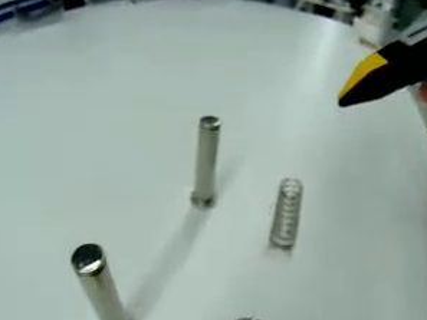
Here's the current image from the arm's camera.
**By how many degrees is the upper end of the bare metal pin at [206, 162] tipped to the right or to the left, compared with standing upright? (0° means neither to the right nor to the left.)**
left by 1 degree

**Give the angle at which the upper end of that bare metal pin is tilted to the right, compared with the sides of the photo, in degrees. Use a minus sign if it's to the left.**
5

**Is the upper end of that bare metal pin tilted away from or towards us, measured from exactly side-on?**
towards

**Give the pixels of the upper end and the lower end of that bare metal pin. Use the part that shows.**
[210, 116] and [202, 207]

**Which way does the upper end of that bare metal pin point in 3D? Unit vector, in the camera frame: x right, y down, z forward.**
(0.08, -0.81, -0.59)

